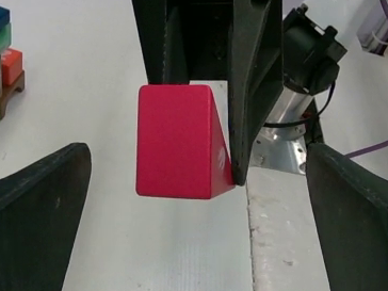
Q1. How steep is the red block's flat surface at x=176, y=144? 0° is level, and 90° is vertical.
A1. 47°

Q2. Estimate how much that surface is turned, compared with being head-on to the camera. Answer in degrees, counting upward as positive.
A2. 2

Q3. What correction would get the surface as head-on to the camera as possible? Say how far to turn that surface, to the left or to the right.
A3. Turn it right by 16°

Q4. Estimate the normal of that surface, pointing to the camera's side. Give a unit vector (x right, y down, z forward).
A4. [-0.23, -0.03, -0.97]

